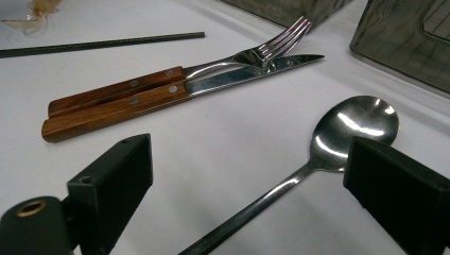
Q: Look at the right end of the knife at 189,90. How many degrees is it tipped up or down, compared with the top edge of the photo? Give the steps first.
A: Ends: right 322,53; left 40,132
Result: up by 16 degrees
